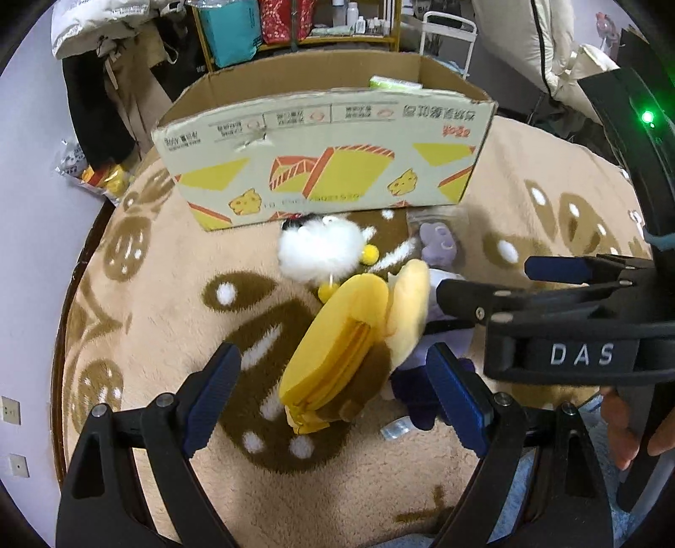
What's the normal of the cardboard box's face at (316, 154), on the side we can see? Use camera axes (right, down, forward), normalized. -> x=0.13, y=0.87, z=-0.48
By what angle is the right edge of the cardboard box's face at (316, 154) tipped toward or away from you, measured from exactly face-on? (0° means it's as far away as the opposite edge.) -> 5° away
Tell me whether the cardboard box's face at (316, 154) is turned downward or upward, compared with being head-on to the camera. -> down
